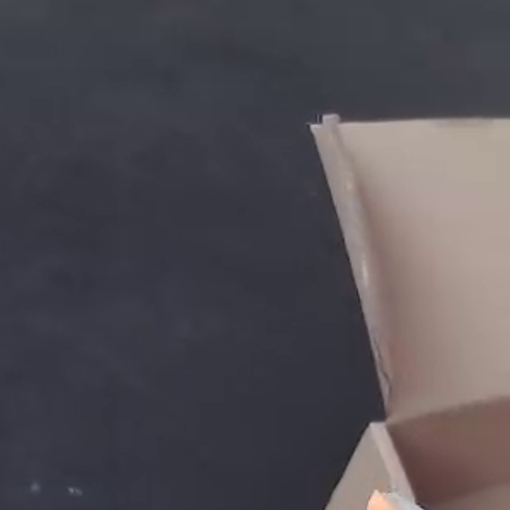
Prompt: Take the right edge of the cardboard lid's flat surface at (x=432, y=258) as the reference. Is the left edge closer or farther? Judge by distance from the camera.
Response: closer

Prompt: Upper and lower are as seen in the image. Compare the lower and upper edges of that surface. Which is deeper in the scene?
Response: the upper edge

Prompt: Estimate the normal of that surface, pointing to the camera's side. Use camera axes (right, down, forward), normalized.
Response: x=0.24, y=-0.38, z=-0.89

